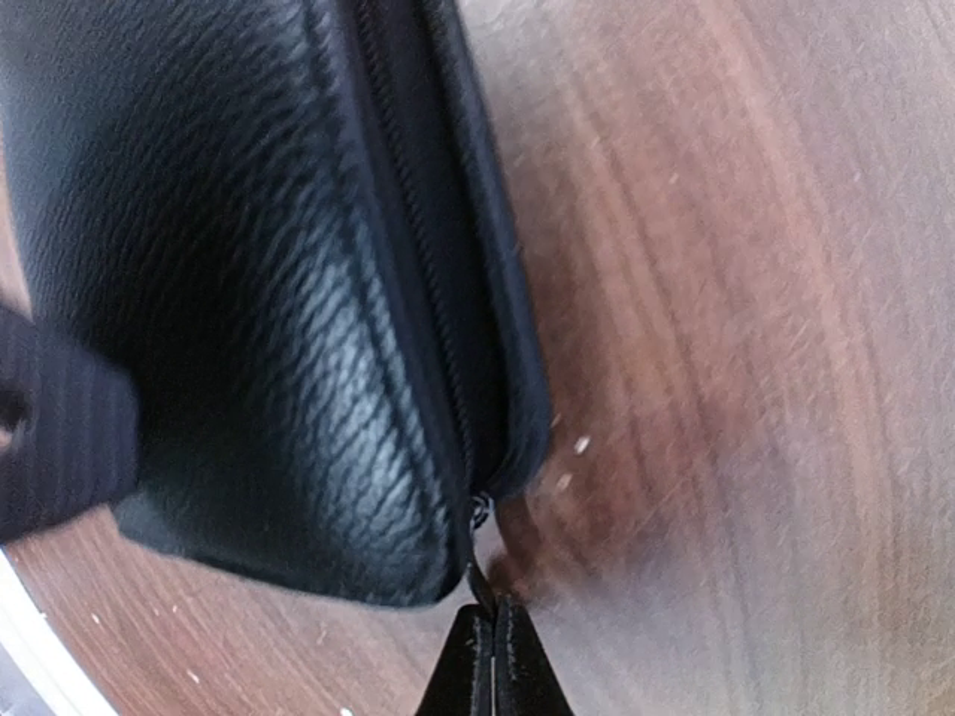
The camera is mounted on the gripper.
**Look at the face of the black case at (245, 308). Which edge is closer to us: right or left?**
Right.

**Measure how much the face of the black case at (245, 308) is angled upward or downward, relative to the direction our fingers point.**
Up by 13°.

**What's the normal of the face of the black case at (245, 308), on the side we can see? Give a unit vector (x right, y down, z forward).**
(-0.22, 0.19, -0.96)

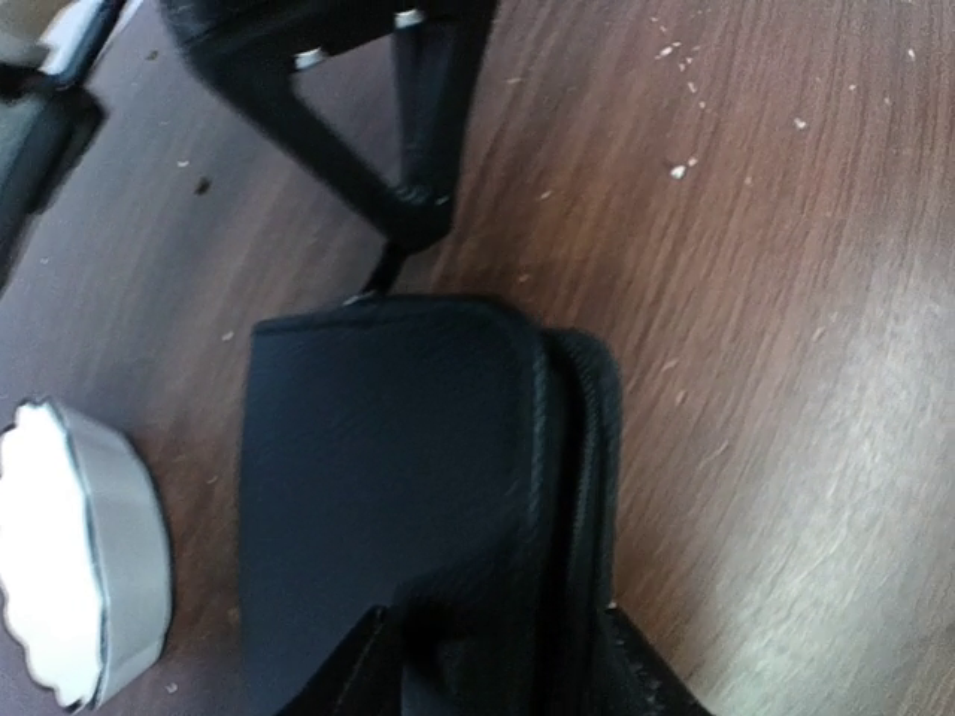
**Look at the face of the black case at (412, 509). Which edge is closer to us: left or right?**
Right.

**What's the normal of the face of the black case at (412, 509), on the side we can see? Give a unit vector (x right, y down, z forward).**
(-0.55, -0.15, -0.82)

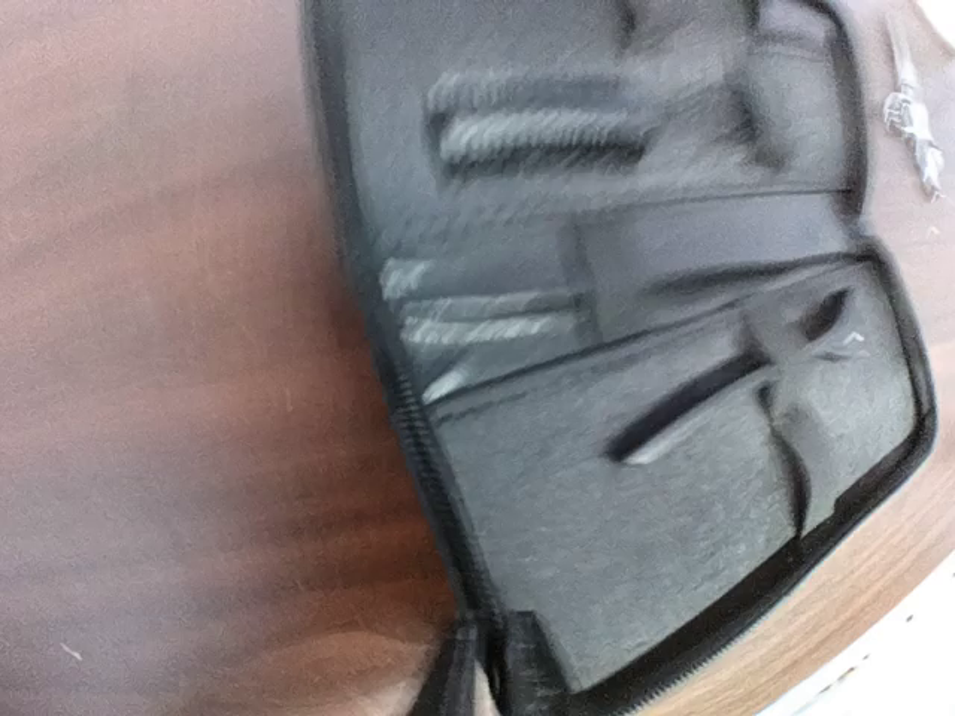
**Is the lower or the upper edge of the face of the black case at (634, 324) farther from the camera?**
Upper.

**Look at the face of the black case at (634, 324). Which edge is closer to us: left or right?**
Left.

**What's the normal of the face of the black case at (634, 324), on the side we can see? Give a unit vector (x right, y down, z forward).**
(0.20, -0.07, -0.98)

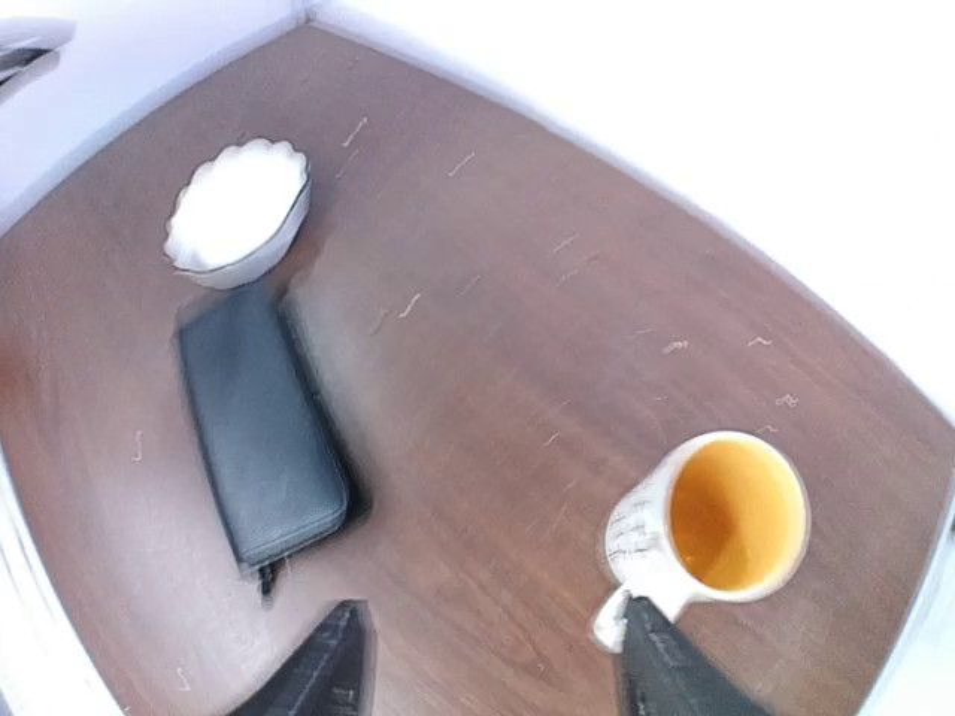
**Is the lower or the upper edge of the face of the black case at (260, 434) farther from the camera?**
Upper.

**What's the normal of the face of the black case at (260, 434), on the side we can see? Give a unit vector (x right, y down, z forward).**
(-0.04, -0.45, -0.89)

